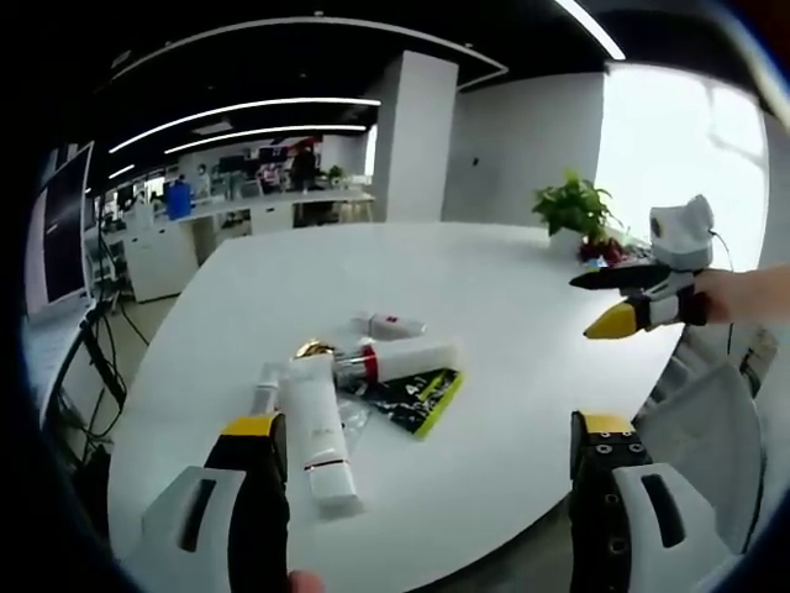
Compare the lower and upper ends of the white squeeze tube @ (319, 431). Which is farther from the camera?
Upper.
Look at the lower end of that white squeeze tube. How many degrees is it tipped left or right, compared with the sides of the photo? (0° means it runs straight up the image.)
Right by 10°.
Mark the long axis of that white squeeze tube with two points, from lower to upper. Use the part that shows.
(337, 505) and (309, 354)
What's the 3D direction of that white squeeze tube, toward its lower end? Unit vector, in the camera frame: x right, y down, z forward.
(0.31, 0.45, -0.84)
